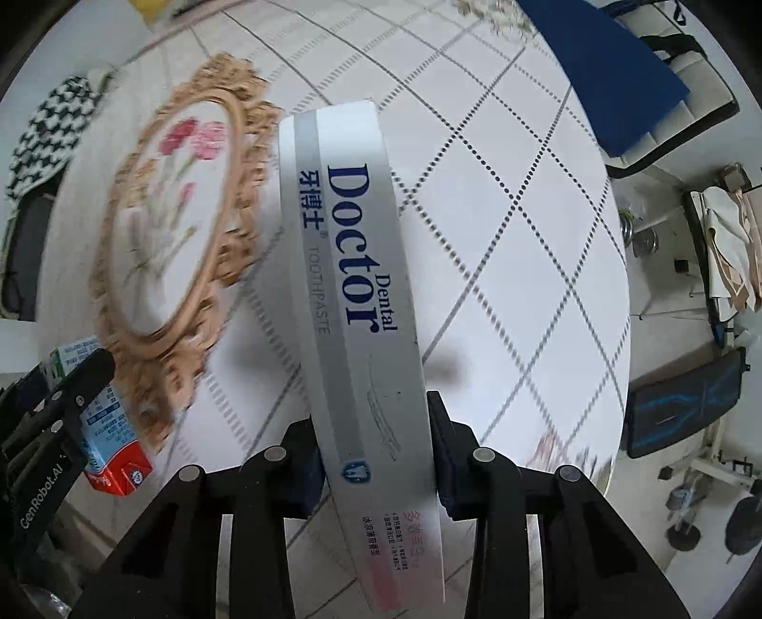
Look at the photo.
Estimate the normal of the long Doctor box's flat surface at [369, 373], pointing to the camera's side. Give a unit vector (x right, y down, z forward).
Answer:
x=0.08, y=0.00, z=-1.00
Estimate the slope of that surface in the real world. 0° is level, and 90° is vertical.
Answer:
9°.
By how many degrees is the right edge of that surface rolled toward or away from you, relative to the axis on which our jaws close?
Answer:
Away by 4°.
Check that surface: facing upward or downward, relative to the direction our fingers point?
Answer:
Up.
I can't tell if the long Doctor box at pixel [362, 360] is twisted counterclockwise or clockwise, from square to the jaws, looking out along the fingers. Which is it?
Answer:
CCW.
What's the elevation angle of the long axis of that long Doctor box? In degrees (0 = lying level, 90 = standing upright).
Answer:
5°.
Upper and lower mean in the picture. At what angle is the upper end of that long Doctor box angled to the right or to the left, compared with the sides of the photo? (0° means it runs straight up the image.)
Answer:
Left by 9°.
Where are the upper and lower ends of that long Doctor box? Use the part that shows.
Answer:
[328, 105] and [408, 610]
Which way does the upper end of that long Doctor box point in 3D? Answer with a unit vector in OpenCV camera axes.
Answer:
x=-0.15, y=-0.99, z=-0.01
